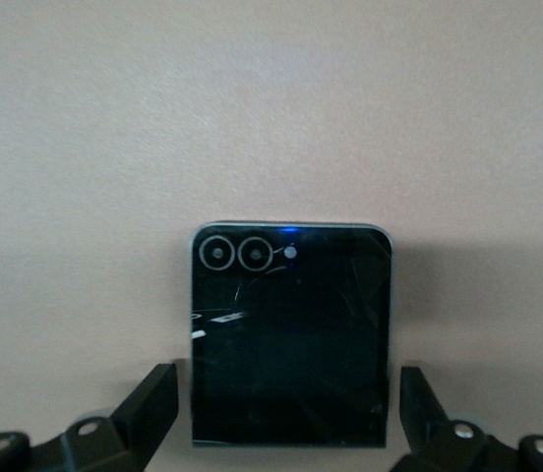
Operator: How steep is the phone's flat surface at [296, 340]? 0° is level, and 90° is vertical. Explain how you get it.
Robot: Normal (right, down, forward): [-0.10, 0.05, -0.99]
Up: [-0.10, 0.07, -0.99]
Result: 1 deg
